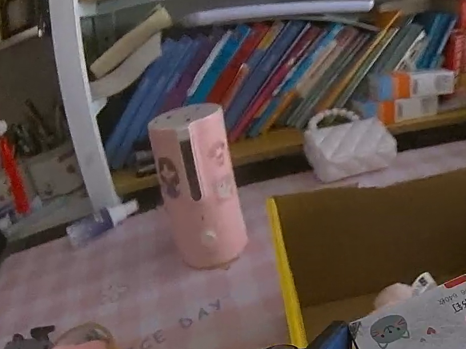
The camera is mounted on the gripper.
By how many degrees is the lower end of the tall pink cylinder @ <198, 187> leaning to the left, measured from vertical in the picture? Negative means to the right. -14
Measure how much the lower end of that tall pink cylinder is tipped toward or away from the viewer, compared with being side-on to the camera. 23 degrees away from the viewer
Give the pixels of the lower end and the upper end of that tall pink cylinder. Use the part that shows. <220, 265> and <181, 107>
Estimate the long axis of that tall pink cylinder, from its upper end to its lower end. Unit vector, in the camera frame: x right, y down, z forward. (0.20, 0.91, 0.37)
